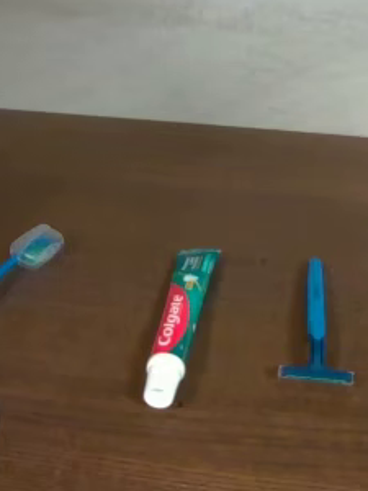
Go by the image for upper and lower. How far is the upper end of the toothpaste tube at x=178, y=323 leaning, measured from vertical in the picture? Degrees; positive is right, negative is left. 16
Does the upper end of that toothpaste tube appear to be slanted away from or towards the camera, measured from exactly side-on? Away
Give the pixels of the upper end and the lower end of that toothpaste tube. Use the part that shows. x=200, y=244 and x=154, y=407
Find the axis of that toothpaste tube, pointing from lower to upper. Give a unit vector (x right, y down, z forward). (0.18, -0.54, 0.82)
